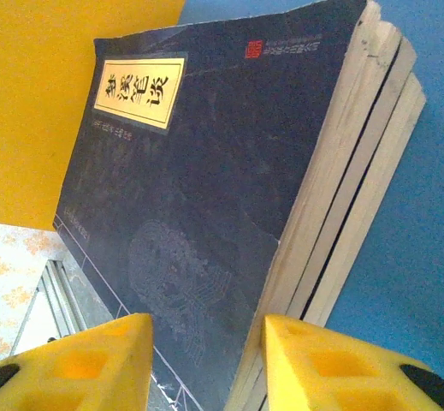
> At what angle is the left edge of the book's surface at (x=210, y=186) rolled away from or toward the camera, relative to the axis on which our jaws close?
away by 50°
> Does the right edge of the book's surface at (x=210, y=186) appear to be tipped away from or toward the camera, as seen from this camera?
toward
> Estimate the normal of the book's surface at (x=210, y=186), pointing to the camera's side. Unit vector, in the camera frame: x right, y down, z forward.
(-0.73, -0.13, -0.67)
